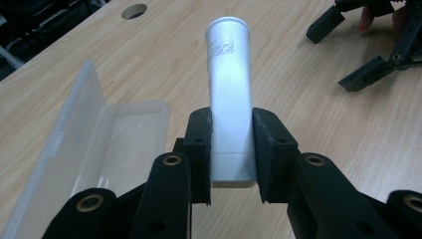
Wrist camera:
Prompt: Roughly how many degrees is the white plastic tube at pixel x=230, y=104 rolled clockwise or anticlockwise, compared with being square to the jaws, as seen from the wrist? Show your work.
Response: Ends: upper x=227, y=17; lower x=232, y=186
Axis, lower to upper (right, down, forward): (0.00, -0.94, 0.34)
Fingers: (0.00, -0.30, 0.95)
Result: 0°

